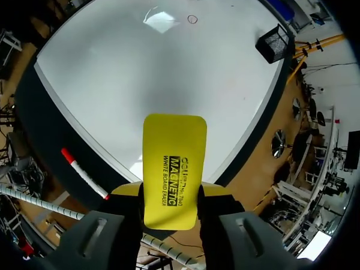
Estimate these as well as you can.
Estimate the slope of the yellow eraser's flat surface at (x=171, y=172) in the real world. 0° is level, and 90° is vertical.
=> 9 deg
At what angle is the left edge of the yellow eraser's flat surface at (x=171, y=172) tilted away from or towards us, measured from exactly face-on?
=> towards by 2 deg
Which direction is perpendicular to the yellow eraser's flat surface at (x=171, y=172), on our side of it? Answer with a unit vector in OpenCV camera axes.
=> (0.09, -0.01, -1.00)
